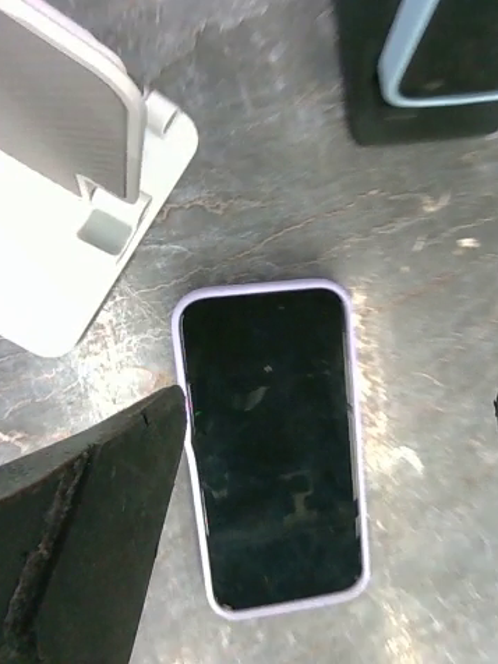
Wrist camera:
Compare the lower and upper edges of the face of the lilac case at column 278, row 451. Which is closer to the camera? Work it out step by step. Normal (right, down, forward): (0.03, 0.19, -0.98)
Result: the upper edge
